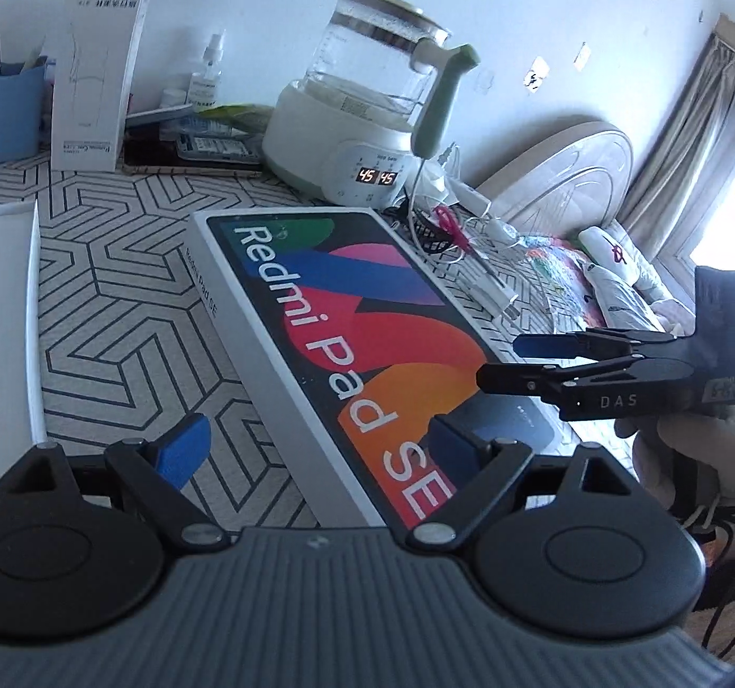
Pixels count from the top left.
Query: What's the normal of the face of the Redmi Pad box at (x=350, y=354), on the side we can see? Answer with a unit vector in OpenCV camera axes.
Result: (0.42, -0.63, -0.65)
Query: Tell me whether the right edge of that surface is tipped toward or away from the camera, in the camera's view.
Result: away from the camera
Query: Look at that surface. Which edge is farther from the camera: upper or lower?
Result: the upper edge
